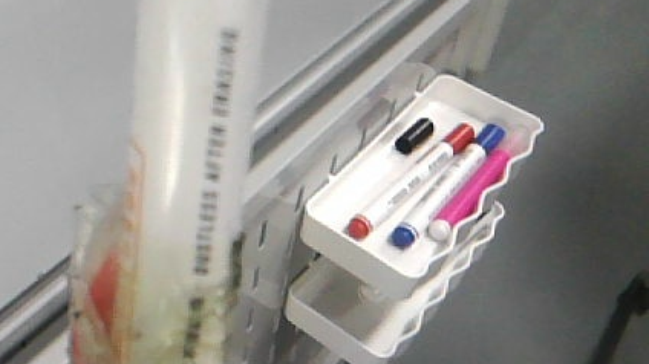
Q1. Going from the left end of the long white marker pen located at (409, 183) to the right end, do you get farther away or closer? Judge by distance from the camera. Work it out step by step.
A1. Ends: right (472, 127); left (350, 235)
Axis, left to right (right, down, forward): (0.60, -0.50, 0.63)
Result: farther away

